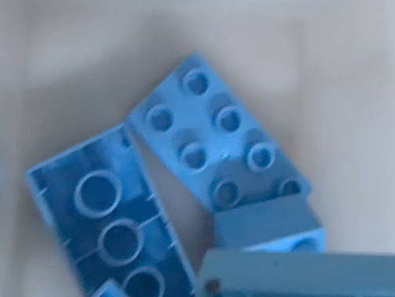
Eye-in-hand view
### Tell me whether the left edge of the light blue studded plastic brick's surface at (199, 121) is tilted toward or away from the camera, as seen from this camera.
Toward.

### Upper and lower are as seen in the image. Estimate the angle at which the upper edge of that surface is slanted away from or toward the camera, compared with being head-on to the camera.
2 deg toward.

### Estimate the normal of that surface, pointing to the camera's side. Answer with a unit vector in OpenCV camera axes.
(0.18, 0.08, -0.98)

